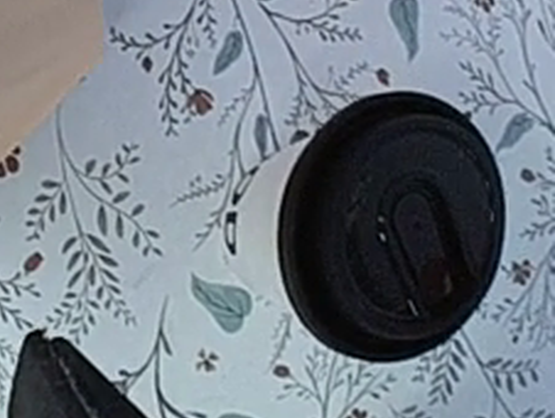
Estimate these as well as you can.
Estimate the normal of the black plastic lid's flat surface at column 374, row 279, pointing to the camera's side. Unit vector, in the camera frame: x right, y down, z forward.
(0.35, -0.02, -0.94)
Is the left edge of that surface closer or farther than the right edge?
closer
